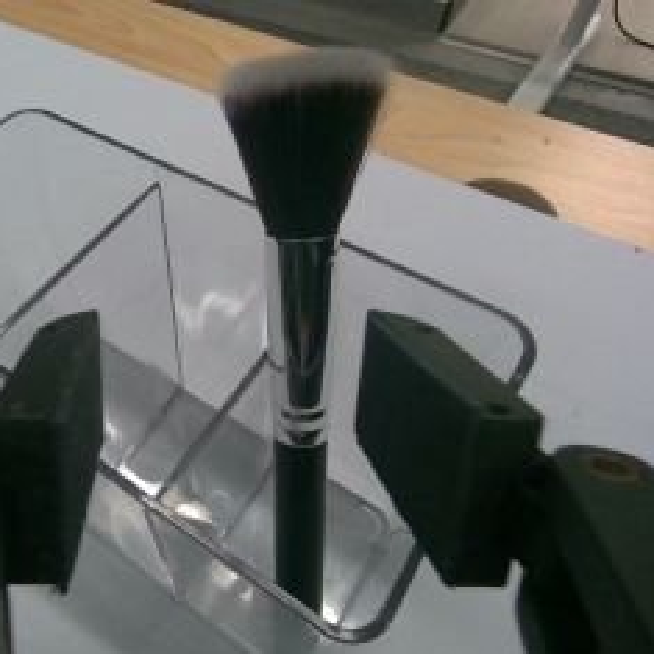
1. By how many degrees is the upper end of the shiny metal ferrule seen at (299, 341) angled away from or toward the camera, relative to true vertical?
26 degrees away from the camera
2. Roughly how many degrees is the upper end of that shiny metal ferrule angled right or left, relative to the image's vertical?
1 degree left
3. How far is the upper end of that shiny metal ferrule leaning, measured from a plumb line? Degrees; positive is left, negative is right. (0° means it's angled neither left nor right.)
11
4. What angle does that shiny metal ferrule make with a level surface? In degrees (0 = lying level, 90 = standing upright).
62 degrees
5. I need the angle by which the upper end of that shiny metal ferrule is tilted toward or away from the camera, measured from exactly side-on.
30 degrees toward the camera
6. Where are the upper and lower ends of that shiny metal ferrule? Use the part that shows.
(296, 236) and (301, 446)
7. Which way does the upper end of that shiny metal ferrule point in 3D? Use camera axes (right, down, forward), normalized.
(0.00, -0.89, -0.46)
